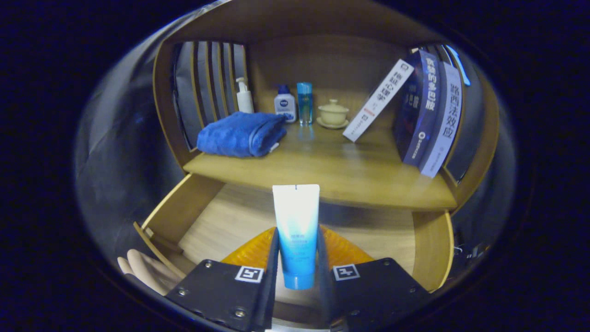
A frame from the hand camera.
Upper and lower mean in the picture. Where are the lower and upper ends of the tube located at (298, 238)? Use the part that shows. (301, 289) and (295, 185)
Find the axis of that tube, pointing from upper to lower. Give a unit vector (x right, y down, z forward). x=0.03, y=0.99, z=-0.10
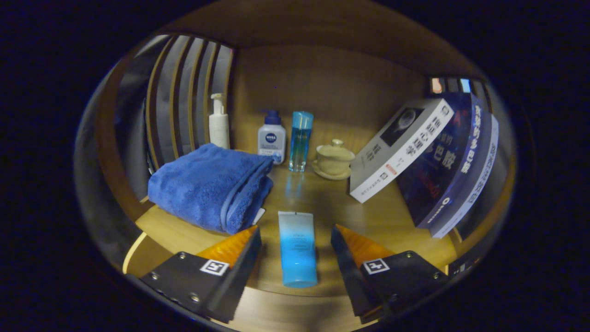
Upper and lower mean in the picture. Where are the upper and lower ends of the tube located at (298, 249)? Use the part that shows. (297, 210) and (299, 287)
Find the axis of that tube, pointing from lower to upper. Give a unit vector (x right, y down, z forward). x=0.01, y=-0.37, z=0.93
